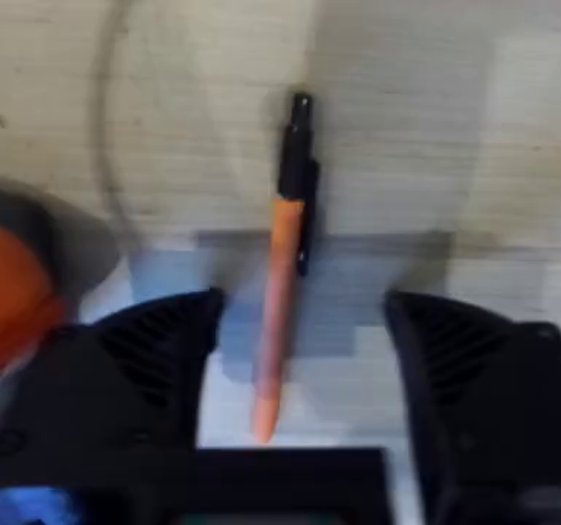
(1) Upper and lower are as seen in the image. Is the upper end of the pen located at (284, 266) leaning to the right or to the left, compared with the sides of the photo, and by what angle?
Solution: right by 8 deg
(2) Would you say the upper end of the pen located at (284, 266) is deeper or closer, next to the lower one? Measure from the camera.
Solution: closer
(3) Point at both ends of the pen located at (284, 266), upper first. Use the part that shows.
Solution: (309, 93) and (259, 442)
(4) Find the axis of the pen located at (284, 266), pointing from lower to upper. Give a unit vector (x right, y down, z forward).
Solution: (0.12, -0.90, -0.43)
